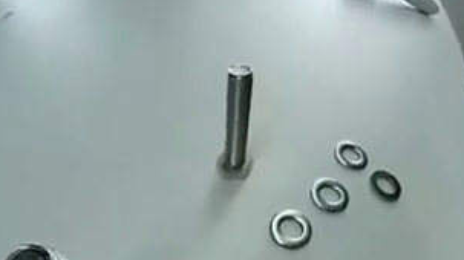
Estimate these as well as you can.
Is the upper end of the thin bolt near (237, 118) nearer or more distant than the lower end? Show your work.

Ends: upper (241, 64); lower (234, 172)
Axis, lower to upper (right, down, forward): (0.03, -0.69, -0.72)
Result: nearer

